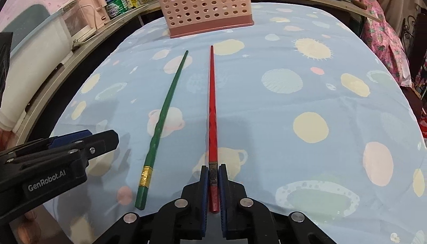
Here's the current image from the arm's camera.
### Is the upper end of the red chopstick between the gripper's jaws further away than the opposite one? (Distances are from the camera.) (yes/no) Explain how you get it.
Ends: upper x=211, y=45; lower x=213, y=213
Axis, lower to upper (right, down, forward): x=-0.01, y=-0.78, z=0.62
Result: Yes

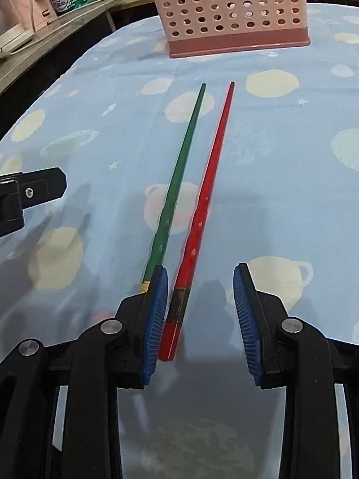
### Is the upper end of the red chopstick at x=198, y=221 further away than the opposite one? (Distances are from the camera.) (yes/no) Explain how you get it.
Ends: upper x=232, y=82; lower x=164, y=361
Axis, lower to upper (right, down, forward): x=0.24, y=-0.87, z=0.43
Result: Yes

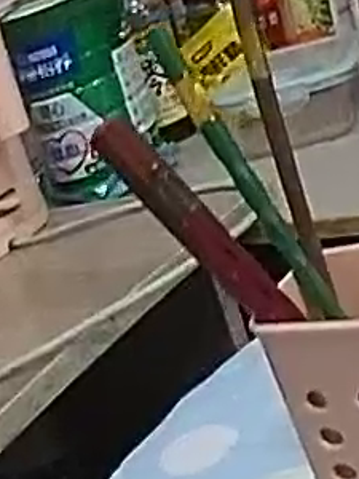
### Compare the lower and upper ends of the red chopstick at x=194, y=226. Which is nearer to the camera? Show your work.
Ends: lower x=290, y=328; upper x=101, y=123
Axis, upper to lower (right, down, forward): x=0.68, y=0.68, z=0.27
Result: Upper

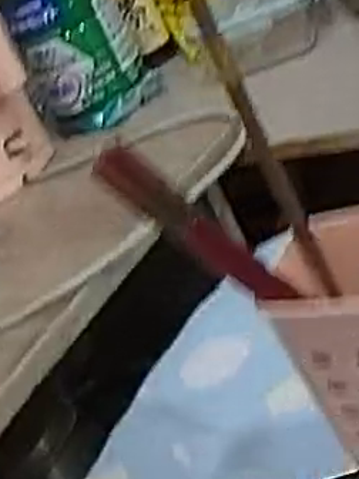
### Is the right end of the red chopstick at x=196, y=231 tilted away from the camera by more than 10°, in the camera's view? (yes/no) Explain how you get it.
Ends: right x=293, y=308; left x=101, y=153
Axis, left to right (right, down, forward): x=0.74, y=0.57, z=0.37
Result: Yes

